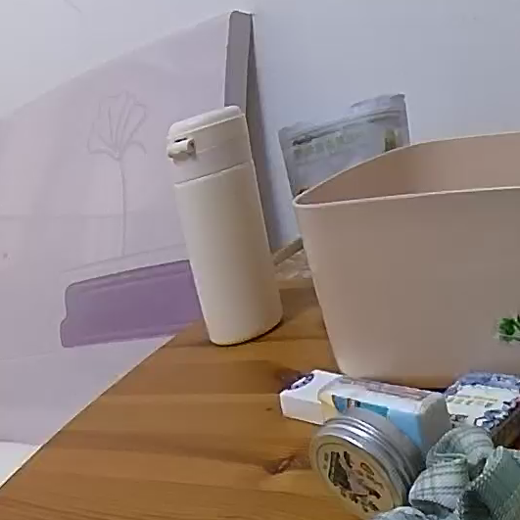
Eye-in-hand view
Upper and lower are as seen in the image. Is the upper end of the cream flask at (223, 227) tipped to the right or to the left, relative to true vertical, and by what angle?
To the right by 1°
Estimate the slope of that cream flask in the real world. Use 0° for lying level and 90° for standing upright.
88°
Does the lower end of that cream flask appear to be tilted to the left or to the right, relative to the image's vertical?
To the right
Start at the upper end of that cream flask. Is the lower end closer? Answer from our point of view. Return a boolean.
False
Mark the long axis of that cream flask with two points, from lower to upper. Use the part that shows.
(248, 341) and (205, 112)
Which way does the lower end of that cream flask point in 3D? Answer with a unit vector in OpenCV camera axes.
[0.23, 0.94, 0.26]
